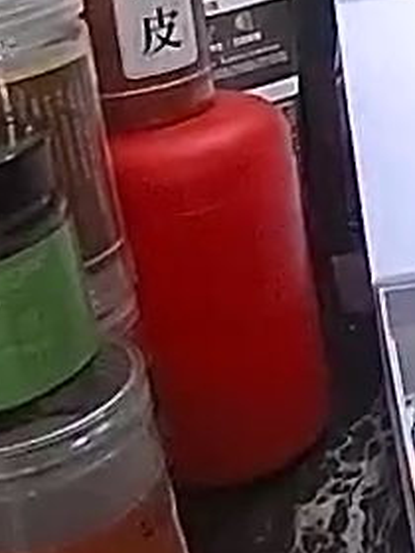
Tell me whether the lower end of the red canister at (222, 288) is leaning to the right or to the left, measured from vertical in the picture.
right
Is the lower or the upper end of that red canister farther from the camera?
lower
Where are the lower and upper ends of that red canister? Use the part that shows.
(257, 480) and (193, 95)
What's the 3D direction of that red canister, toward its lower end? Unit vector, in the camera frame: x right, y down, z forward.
x=0.17, y=0.94, z=0.31
